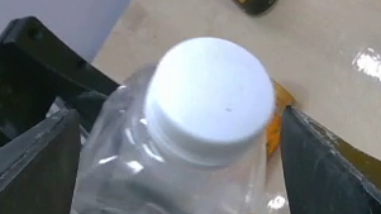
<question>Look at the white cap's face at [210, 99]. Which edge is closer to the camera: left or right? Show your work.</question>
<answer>Normal (right, down, forward): x=0.14, y=-0.43, z=-0.89
Result: The left edge.</answer>
